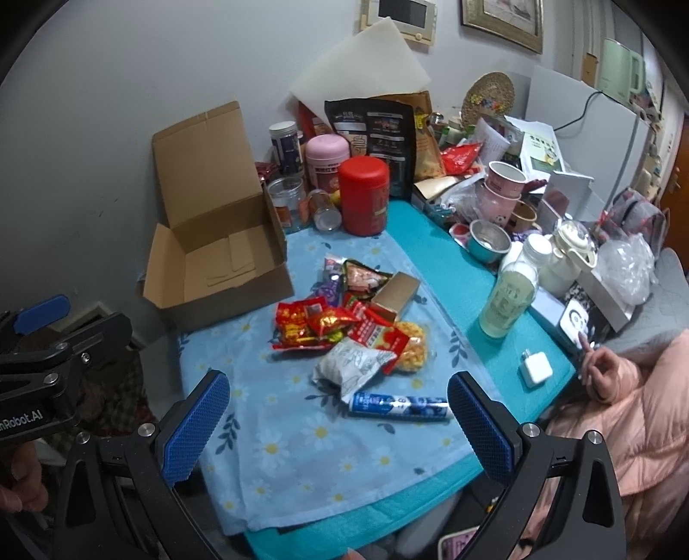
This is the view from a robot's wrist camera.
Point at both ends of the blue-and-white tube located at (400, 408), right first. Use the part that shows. (453, 410) and (346, 403)
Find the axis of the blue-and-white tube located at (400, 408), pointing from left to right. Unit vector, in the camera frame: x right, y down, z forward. [0.99, 0.07, -0.14]
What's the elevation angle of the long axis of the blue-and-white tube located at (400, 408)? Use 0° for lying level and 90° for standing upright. 1 degree
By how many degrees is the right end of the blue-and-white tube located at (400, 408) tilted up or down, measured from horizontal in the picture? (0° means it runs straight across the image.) Down by 4 degrees
